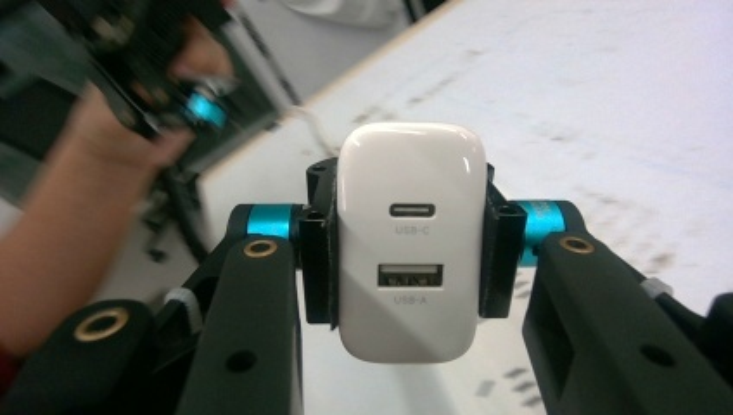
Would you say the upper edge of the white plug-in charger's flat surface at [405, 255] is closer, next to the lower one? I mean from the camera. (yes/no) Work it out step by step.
Normal (right, down, forward): (-0.09, 0.15, -0.98)
Result: yes
